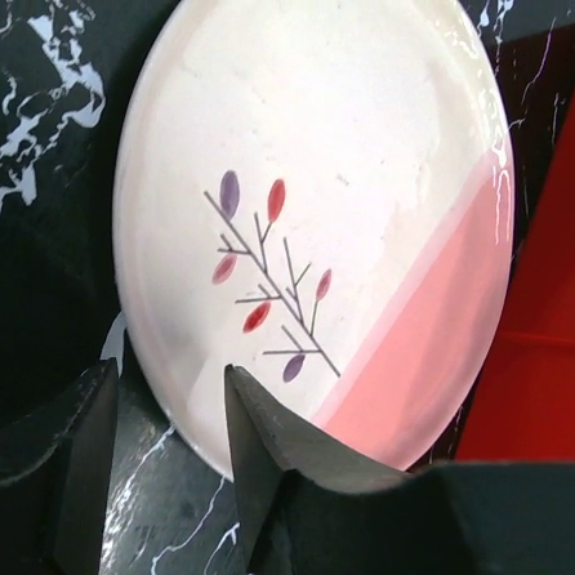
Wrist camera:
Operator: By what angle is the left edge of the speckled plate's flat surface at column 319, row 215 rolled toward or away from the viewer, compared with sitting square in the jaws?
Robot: toward the viewer by 29°
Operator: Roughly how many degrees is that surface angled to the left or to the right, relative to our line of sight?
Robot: to the right by 44°
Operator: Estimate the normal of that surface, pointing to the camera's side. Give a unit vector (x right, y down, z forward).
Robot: x=0.66, y=0.08, z=-0.75
